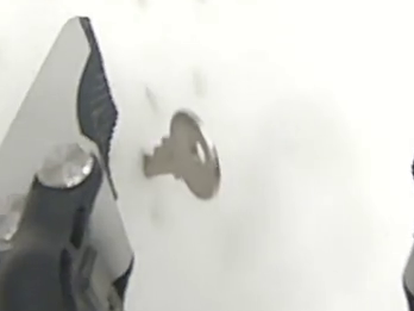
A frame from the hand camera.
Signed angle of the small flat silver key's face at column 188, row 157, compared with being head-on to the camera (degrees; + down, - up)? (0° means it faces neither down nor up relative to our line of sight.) -5
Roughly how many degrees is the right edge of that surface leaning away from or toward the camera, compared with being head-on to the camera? 17° away from the camera
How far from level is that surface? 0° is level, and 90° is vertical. 1°
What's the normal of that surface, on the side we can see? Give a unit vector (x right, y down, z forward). x=0.33, y=-0.09, z=-0.94
